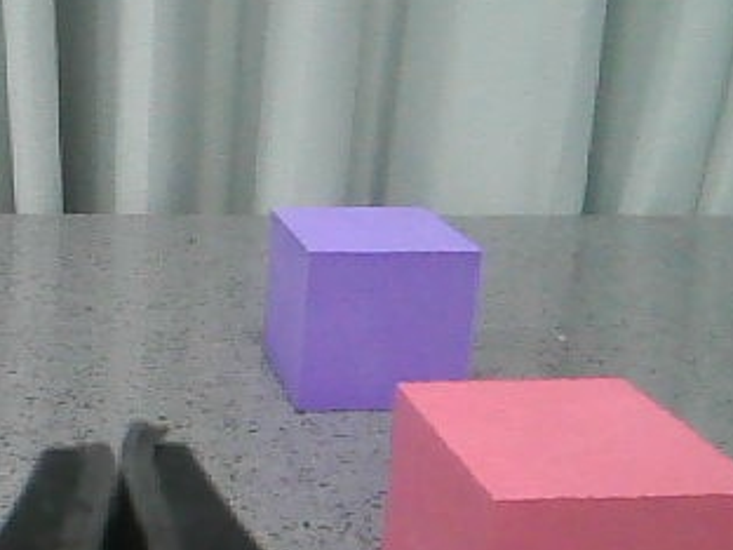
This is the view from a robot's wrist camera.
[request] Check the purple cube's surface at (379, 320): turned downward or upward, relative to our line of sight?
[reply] Down.
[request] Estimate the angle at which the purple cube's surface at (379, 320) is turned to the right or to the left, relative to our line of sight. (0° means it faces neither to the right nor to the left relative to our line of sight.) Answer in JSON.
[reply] {"direction": "right", "degrees": 17}
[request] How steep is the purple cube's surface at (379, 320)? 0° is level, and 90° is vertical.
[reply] 89°.
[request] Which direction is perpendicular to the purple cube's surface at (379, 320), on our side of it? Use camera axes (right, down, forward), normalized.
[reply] [0.27, 0.30, -0.92]
